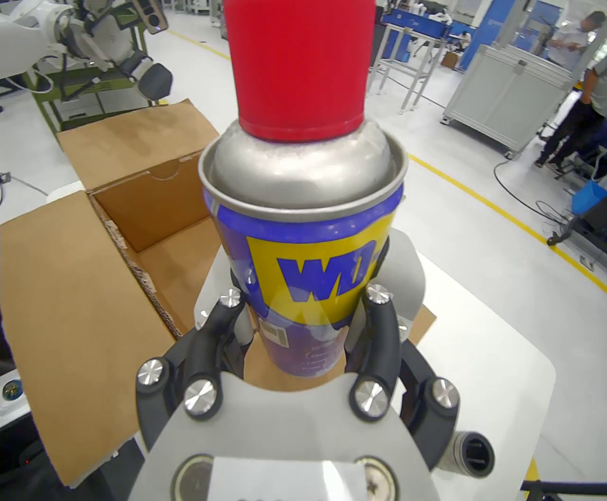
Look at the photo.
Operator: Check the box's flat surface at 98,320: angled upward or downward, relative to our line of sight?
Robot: up
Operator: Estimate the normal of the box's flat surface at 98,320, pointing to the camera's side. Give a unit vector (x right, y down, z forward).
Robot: [0.17, -0.56, -0.81]
